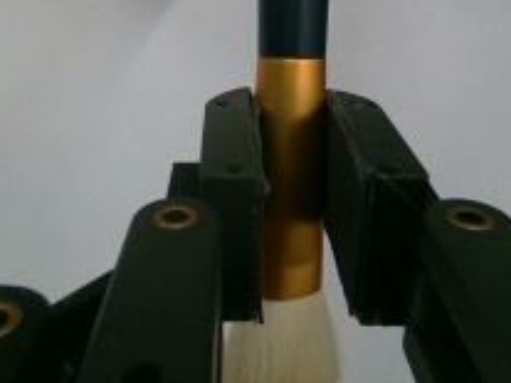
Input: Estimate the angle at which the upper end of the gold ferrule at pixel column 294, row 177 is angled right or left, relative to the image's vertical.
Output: 1° right
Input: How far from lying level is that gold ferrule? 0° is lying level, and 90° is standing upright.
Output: 38°
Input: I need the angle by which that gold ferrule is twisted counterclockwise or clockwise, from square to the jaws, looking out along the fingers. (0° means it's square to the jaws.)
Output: 0°
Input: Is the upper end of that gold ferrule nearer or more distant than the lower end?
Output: Nearer
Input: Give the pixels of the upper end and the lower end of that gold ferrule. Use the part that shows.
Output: column 297, row 58 and column 291, row 300
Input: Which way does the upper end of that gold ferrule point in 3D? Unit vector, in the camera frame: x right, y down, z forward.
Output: [0.00, -0.93, -0.36]
